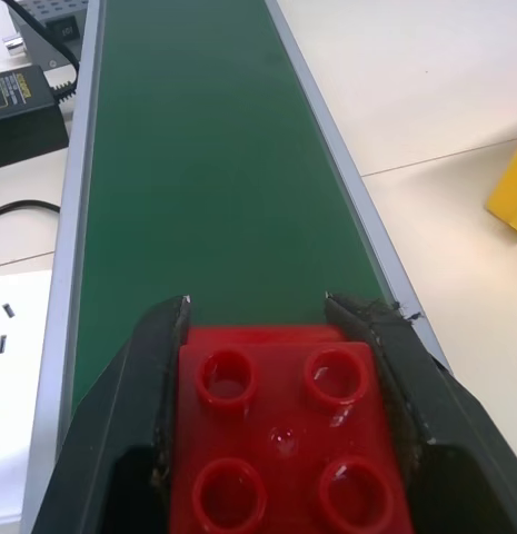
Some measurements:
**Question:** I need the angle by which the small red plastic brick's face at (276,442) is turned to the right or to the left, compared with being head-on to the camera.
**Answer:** Right by 6 deg.

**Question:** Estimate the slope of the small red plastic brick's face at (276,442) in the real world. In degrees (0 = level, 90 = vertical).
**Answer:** 4 deg.

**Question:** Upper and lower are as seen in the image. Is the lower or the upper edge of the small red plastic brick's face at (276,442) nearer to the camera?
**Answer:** Lower.

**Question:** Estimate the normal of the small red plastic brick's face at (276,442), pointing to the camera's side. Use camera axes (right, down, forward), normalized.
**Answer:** x=0.07, y=-0.50, z=-0.86

